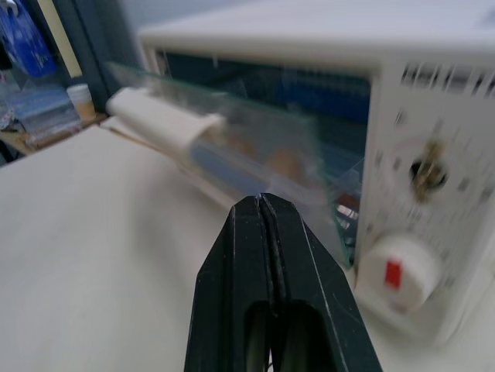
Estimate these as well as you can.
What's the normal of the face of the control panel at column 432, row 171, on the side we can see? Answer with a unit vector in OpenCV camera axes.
[-0.79, 0.42, -0.45]
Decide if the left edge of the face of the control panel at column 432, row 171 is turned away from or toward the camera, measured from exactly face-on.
away
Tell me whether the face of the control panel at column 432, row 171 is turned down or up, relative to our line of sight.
down
